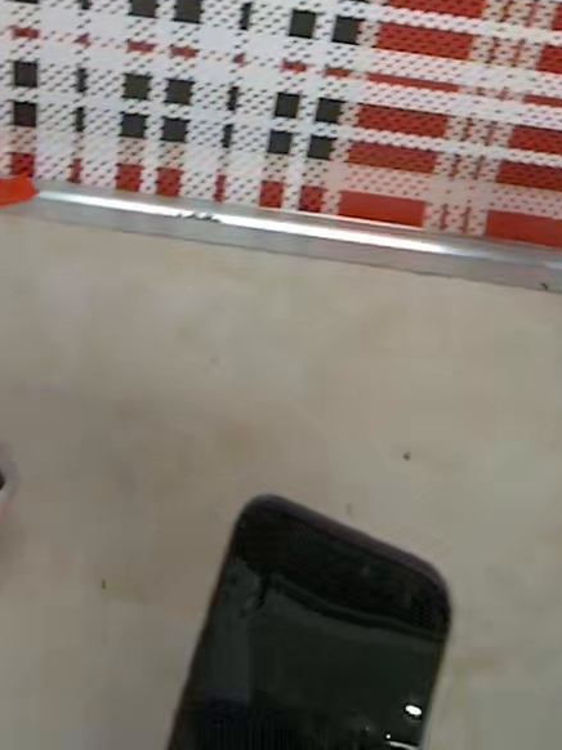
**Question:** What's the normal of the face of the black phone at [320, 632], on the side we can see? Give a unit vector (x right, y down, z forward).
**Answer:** [-0.08, 0.20, -0.98]

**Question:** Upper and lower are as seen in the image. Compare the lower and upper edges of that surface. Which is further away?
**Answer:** lower

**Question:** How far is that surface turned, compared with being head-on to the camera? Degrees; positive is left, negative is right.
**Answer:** 3

